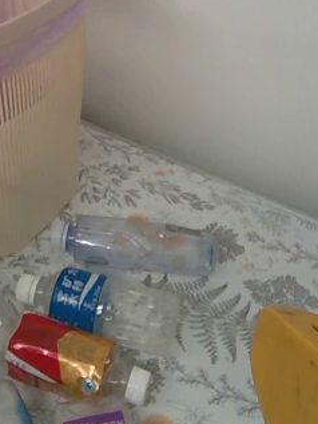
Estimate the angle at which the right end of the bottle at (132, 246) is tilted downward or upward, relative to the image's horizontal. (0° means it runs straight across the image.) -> 6° down
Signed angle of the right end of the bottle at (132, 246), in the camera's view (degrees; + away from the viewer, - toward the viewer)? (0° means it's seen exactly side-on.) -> -6
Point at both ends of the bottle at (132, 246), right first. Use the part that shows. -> (218, 255) and (50, 237)
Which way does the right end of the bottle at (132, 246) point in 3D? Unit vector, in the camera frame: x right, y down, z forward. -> x=1.00, y=0.08, z=-0.05
